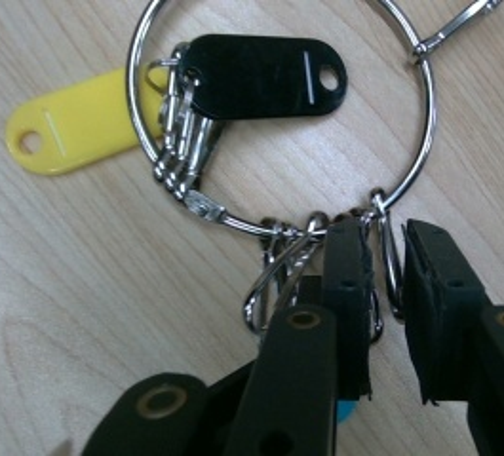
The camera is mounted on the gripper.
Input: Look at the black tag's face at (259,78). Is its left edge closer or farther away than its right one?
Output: closer
